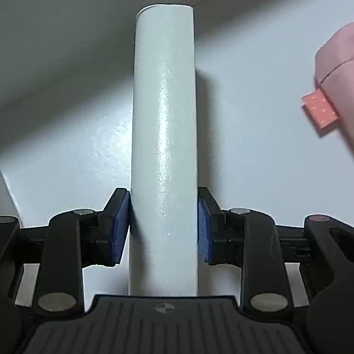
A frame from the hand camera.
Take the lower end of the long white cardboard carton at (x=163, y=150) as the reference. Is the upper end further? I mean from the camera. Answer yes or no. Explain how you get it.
Ends: upper (x=162, y=4); lower (x=164, y=296)
Axis, lower to upper (right, down, forward): (-0.01, -0.98, 0.18)
Result: yes

